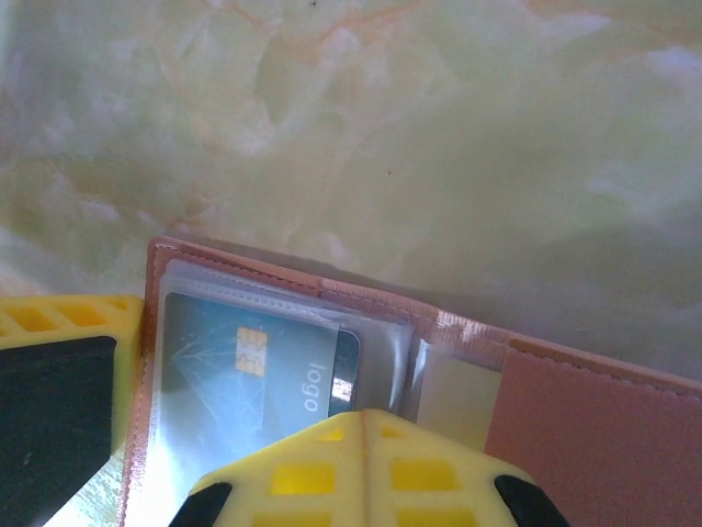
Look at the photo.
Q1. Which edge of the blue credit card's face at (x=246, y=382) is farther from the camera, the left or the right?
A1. Left

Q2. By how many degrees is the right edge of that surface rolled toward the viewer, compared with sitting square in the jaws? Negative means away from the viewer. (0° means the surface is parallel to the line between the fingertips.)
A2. 19

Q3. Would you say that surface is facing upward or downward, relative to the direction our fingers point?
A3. Up

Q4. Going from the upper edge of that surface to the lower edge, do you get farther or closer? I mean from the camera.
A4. Farther

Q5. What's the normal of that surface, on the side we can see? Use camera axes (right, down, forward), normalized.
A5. x=-0.35, y=0.11, z=-0.93

